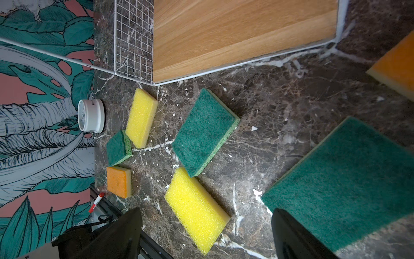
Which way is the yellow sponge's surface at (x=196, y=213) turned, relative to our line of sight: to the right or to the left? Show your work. Normal (right, down, forward): x=-0.60, y=-0.01, z=-0.80
Result: Left.
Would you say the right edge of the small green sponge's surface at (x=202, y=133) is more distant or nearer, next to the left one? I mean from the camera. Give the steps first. Normal (right, down, forward): x=-0.59, y=-0.01, z=-0.80
Result: Nearer.
